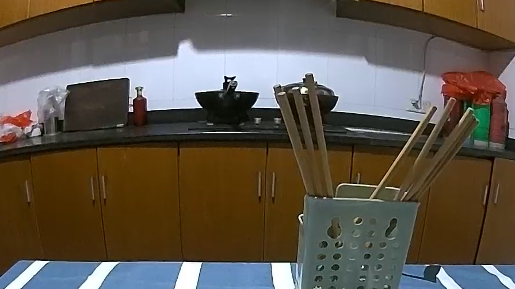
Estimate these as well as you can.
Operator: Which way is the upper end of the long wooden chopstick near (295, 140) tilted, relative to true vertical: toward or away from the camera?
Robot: Toward
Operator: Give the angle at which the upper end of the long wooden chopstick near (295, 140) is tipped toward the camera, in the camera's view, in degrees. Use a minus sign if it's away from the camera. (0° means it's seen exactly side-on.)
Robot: 30
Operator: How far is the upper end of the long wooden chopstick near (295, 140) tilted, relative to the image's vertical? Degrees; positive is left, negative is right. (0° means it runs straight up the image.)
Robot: 17
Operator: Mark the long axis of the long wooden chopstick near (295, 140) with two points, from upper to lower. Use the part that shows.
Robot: (277, 84) and (312, 196)
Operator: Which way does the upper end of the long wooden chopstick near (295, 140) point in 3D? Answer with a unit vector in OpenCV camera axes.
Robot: (-0.31, -0.83, -0.47)
